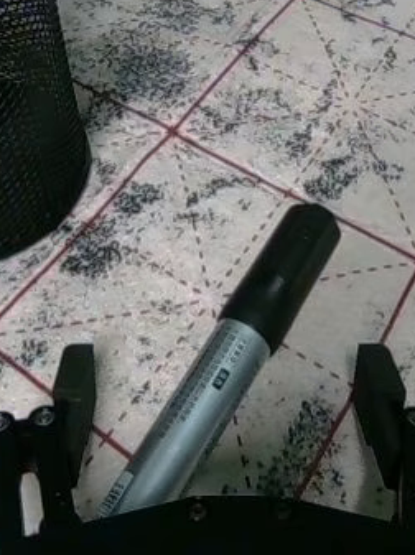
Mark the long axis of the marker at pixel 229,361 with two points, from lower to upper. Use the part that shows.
122,533 and 324,208

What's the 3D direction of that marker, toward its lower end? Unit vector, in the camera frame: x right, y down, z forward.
(-0.53, 0.76, -0.38)

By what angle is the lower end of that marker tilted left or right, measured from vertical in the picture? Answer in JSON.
{"direction": "left", "degrees": 32}

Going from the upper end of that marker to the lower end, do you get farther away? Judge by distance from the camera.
No

